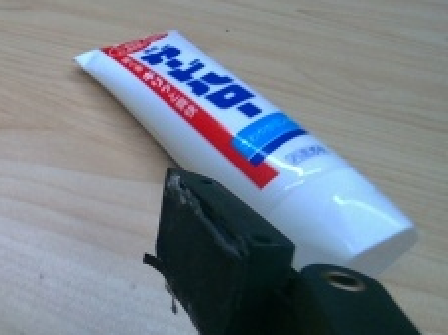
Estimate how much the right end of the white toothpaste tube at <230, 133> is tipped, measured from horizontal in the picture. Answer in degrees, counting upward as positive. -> -37
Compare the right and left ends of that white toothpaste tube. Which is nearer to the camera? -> right
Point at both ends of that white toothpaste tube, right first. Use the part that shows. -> <396, 259> and <95, 31>
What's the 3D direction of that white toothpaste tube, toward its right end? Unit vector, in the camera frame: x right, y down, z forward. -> (0.63, 0.59, -0.51)
